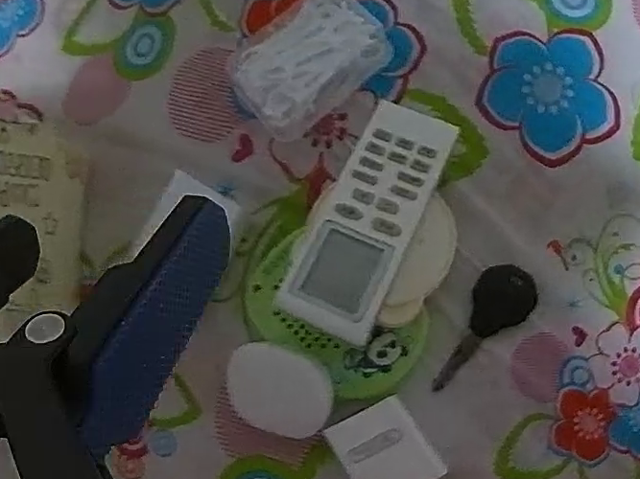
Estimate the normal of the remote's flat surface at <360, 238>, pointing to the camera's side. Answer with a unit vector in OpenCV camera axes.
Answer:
[-0.13, -0.34, -0.93]
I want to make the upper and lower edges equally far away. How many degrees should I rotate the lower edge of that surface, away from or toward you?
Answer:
turn it away from me by 20 degrees
